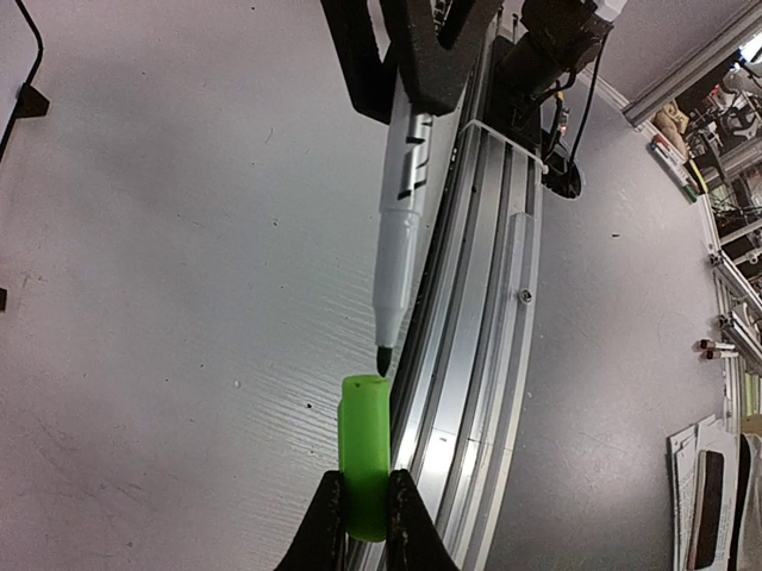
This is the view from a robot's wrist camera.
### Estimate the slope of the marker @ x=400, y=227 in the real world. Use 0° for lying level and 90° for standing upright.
22°.

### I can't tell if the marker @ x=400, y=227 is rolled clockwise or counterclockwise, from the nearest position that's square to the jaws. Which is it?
CW.

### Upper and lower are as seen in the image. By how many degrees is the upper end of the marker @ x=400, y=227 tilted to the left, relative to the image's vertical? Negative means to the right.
-7

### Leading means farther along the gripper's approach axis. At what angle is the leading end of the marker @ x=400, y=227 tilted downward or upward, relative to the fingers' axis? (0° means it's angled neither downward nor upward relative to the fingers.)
64° up.

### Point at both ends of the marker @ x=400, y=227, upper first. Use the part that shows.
x=416, y=78 and x=382, y=375

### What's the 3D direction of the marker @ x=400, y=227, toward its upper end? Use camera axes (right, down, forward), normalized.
(0.12, -0.99, -0.01)

